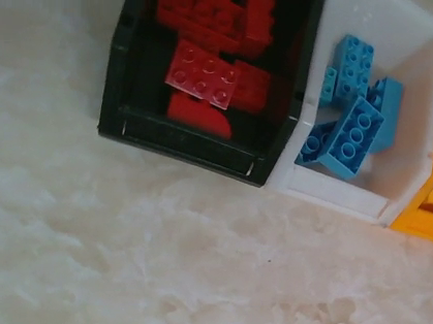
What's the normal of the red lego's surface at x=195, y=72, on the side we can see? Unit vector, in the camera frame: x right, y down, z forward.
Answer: [0.24, 0.02, -0.97]
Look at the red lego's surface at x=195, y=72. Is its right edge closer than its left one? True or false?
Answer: False.
